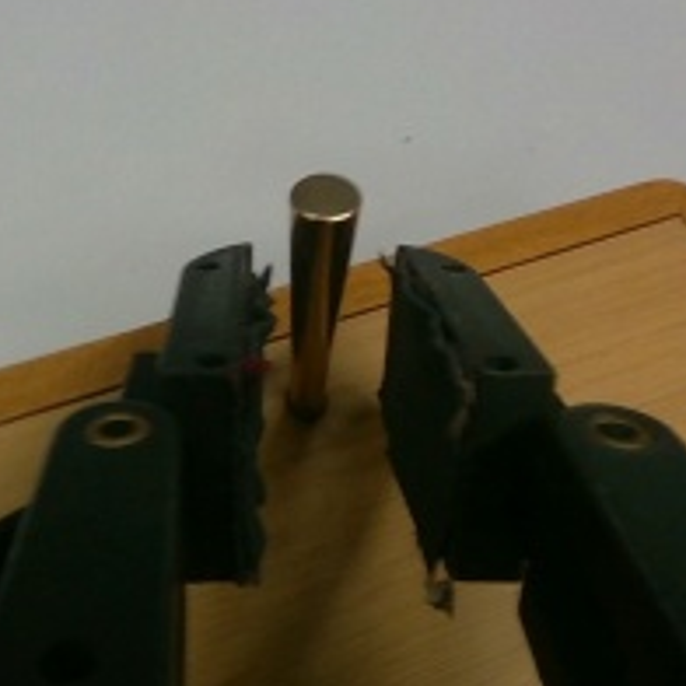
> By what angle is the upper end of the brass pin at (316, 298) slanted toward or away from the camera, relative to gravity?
away by 8°
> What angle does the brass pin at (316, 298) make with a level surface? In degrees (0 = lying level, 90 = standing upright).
82°
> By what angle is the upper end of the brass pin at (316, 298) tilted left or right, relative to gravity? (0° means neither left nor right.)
left by 2°
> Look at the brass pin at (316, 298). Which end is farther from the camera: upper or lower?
lower
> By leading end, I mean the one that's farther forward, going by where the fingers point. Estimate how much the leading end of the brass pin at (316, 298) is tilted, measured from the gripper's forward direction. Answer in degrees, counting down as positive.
60
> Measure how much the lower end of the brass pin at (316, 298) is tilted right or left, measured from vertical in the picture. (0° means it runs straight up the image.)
left by 6°
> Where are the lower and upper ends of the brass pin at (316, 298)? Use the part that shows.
(303, 421) and (329, 175)
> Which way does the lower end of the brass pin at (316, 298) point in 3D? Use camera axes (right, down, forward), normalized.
[-0.10, 0.63, 0.77]
